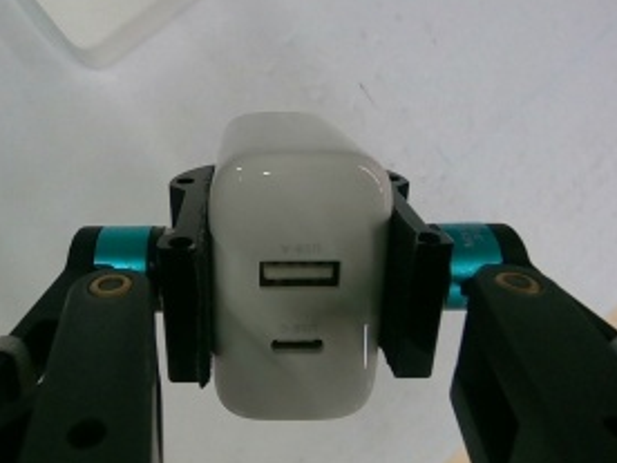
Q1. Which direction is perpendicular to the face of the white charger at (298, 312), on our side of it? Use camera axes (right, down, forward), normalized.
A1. x=0.15, y=0.31, z=-0.94

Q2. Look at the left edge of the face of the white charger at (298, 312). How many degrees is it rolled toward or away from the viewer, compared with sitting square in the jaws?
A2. 0 deg

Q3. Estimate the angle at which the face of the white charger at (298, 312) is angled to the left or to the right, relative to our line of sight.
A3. to the right by 8 deg

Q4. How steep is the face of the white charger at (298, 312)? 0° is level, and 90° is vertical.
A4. 17 deg

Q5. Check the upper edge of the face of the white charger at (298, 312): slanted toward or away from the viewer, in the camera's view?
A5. toward the viewer

